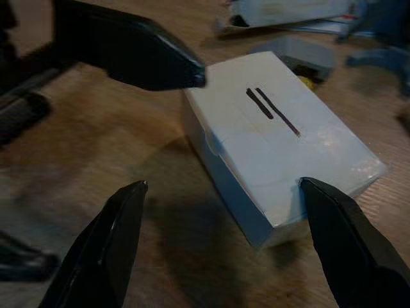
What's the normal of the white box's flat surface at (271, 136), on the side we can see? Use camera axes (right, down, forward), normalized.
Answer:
(0.05, -0.59, -0.80)
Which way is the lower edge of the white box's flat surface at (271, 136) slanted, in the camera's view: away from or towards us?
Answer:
Towards.
